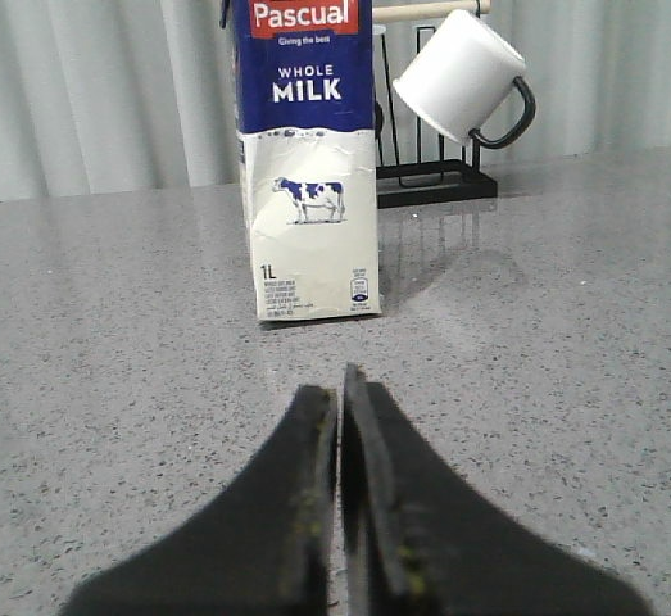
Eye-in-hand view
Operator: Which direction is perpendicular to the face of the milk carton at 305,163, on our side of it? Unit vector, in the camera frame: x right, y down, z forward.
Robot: (0.05, 0.37, -0.93)
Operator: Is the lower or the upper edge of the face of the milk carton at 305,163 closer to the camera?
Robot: Upper
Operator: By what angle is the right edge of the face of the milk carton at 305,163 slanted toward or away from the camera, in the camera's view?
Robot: 0 degrees
